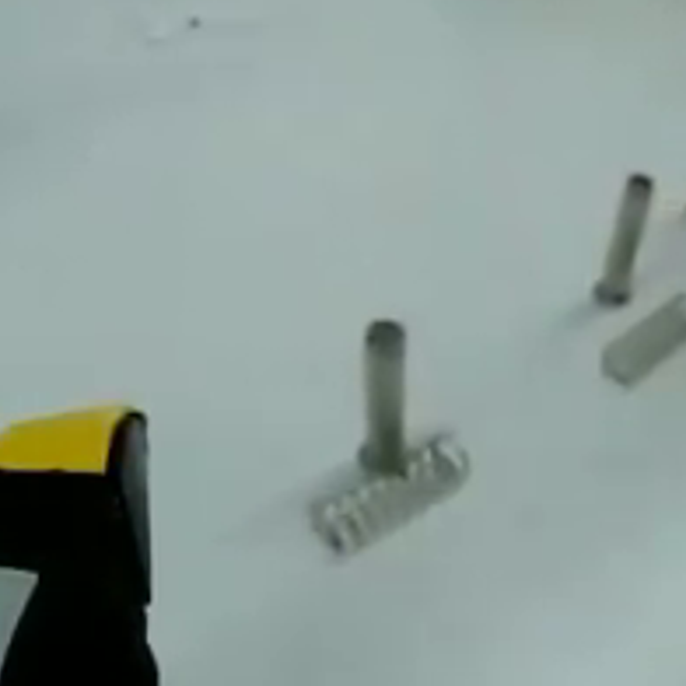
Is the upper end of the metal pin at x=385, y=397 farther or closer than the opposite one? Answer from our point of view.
Closer.
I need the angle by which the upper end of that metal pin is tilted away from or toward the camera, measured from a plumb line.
1° toward the camera.
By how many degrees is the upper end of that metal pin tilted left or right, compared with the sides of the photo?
0°.
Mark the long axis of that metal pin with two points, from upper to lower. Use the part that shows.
x=385, y=320 and x=385, y=474
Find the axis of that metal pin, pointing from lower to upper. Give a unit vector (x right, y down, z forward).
x=-0.01, y=-0.71, z=-0.71
